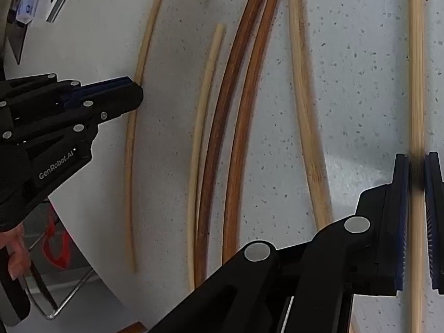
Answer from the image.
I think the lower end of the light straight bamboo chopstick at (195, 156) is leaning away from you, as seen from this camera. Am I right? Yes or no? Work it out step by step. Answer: Ends: lower (194, 291); upper (221, 23)
Axis, upper to lower (right, down, forward): (-0.14, 0.97, 0.21)
Result: Yes.
